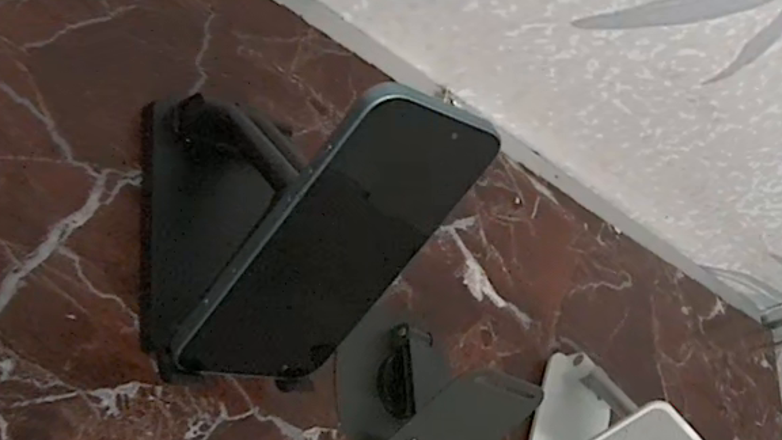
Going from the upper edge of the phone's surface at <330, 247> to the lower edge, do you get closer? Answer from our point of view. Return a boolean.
false
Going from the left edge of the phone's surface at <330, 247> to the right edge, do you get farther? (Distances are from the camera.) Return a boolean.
true
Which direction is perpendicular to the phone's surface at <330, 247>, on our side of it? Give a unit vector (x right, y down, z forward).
x=0.35, y=0.71, z=-0.61
